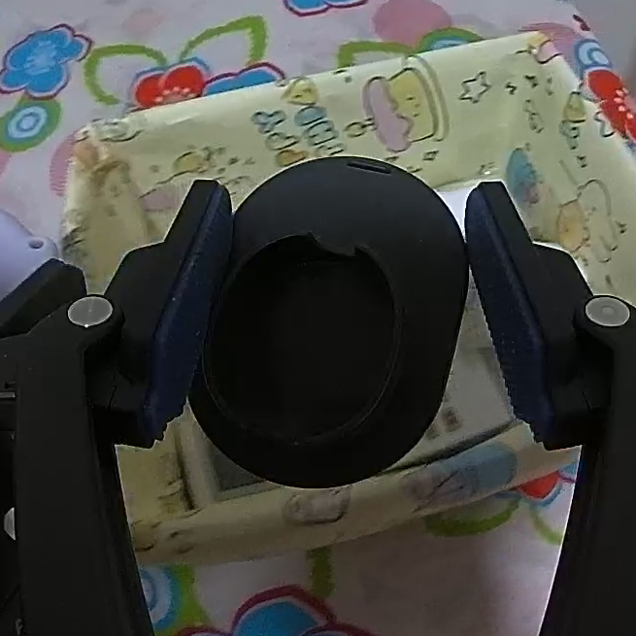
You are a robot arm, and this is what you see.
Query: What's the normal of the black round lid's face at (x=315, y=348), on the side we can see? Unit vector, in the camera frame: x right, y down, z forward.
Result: x=-0.14, y=-0.07, z=-0.99
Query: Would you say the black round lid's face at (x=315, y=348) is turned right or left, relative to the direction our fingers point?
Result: Left
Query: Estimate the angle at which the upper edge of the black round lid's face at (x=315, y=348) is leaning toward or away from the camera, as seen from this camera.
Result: 1 degree away
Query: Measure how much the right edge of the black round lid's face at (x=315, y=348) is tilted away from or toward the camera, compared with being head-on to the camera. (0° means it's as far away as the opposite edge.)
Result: 8 degrees toward
